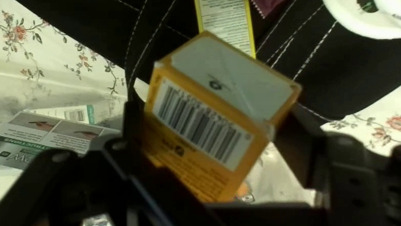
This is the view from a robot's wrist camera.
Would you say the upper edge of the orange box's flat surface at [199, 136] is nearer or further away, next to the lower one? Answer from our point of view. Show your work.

Normal (right, down, forward): [-0.40, 0.41, -0.82]
Result: nearer

